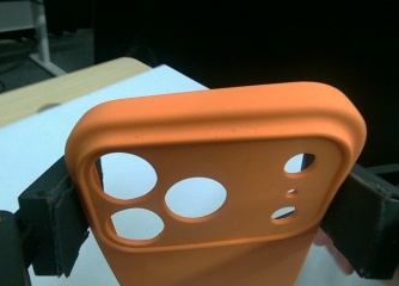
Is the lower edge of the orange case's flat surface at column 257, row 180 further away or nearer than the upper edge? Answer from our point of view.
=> Further away
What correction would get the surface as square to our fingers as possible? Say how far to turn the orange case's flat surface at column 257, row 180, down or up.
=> Turn it up by 18°
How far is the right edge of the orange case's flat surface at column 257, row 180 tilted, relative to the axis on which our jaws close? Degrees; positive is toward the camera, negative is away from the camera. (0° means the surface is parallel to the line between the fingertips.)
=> -2
